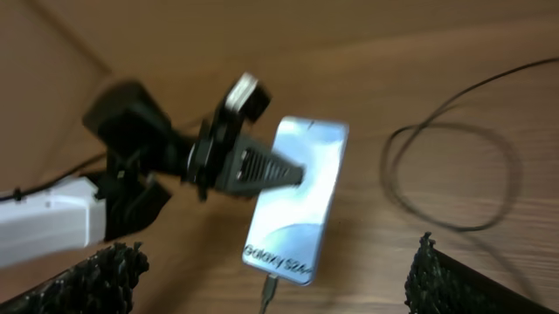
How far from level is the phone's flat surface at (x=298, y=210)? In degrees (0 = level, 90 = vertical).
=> 13 deg
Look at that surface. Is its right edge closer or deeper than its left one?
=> closer
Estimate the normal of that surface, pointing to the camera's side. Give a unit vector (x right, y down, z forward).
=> x=-0.29, y=-0.27, z=-0.92
